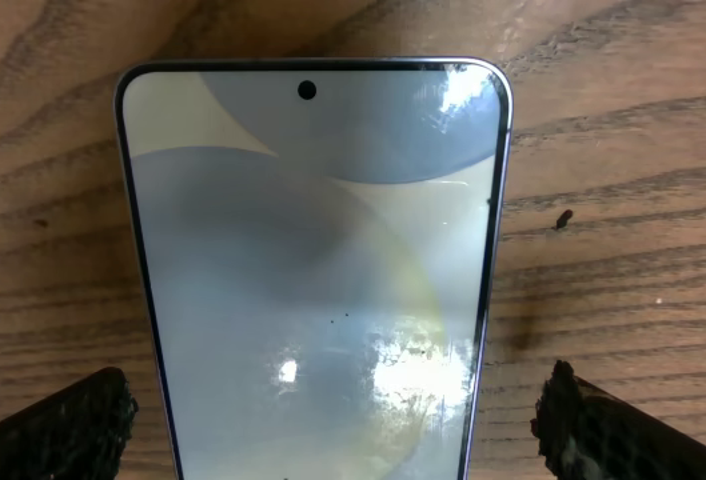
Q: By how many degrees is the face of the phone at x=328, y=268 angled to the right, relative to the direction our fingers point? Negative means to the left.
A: -3
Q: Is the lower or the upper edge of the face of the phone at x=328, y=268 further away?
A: lower
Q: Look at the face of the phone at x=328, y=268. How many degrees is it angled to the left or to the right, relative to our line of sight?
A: left by 5 degrees
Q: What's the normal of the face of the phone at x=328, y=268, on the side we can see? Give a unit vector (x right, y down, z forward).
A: x=-0.03, y=0.33, z=-0.94
